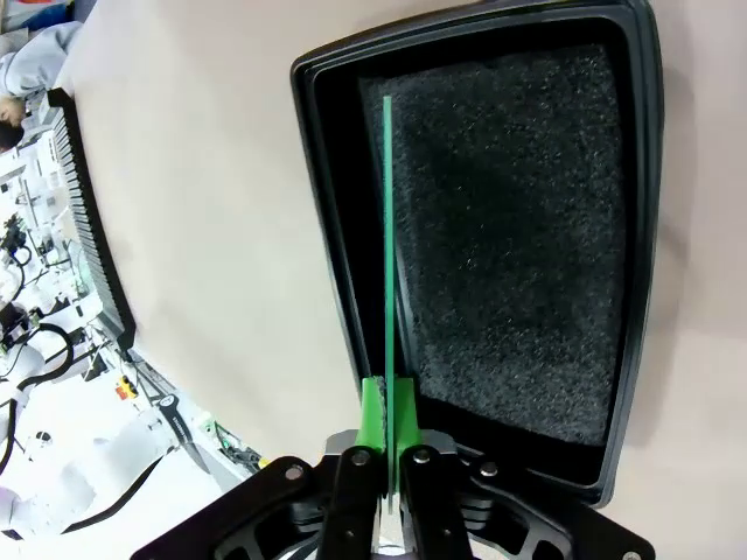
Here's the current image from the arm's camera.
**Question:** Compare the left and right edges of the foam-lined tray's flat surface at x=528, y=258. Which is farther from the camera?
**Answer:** The left edge

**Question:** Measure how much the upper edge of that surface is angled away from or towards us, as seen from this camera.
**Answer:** Towards us by 21°

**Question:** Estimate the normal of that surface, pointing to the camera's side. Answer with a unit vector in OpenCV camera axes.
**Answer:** (-0.65, 0.37, -0.66)

